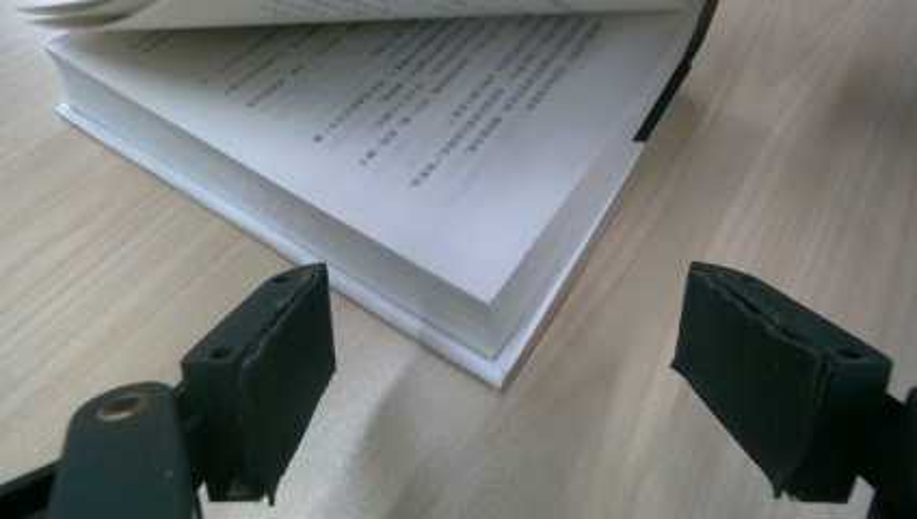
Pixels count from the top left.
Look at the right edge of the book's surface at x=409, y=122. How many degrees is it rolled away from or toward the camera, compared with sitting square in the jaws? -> Toward by 1°
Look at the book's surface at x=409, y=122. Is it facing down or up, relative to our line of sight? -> Up
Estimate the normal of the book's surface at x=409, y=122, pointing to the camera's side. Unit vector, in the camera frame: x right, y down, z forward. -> (-0.02, -0.50, -0.87)
